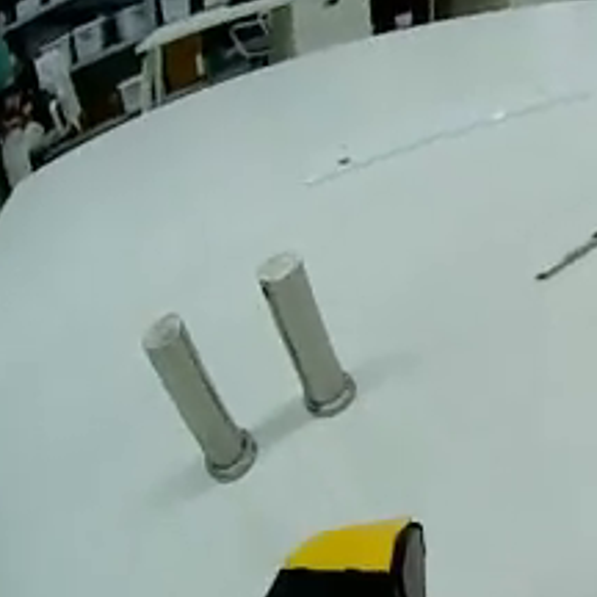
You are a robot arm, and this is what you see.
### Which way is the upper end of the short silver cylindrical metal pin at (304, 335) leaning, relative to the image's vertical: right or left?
left

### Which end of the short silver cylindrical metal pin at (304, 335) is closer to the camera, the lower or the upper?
upper

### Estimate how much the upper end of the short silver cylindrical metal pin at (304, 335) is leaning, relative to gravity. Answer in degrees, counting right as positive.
0

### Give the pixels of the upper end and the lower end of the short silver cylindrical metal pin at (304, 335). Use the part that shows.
(275, 256) and (338, 411)

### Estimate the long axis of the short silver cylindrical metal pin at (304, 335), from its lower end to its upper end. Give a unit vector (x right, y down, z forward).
(-0.33, -0.81, -0.48)

